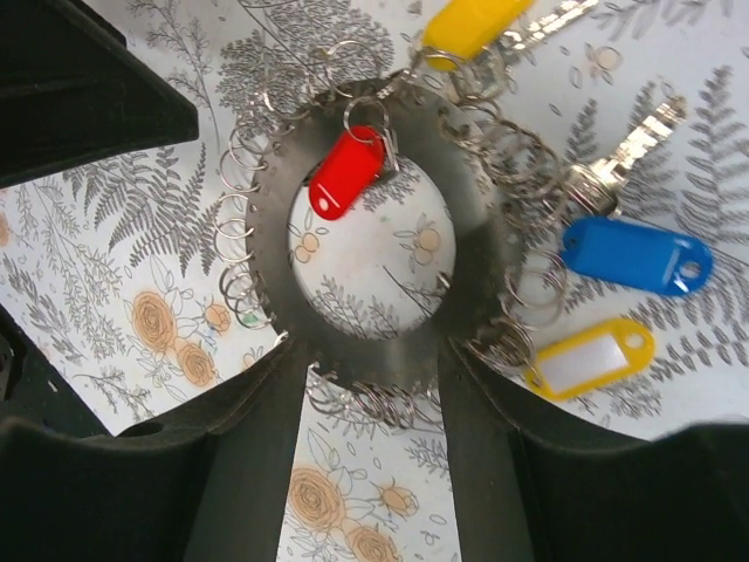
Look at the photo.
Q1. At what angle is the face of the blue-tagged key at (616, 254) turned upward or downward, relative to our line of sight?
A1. 6° down

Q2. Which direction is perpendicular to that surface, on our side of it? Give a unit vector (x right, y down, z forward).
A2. x=-0.45, y=0.15, z=-0.88

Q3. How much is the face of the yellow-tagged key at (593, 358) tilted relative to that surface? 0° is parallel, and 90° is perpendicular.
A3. 3°

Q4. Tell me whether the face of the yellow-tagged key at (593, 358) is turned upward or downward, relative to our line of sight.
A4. down

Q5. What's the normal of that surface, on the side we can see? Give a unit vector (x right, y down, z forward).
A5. x=-0.43, y=0.19, z=-0.88

